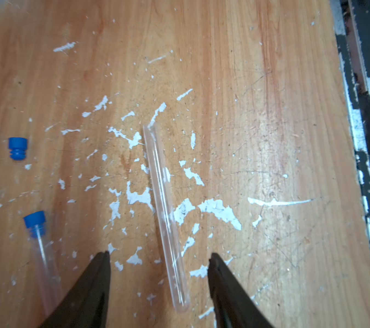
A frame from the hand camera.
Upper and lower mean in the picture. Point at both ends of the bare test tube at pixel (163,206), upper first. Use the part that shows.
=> (148,123) and (182,309)
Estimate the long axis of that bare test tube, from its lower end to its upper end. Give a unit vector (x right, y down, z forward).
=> (-0.22, -0.96, 0.18)
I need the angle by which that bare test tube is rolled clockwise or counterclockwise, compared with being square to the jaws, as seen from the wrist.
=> Counterclockwise by 14 degrees
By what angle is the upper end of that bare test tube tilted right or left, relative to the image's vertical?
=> Left by 10 degrees
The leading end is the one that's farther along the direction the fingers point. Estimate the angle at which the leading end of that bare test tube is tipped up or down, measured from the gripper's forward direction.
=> Up by 49 degrees
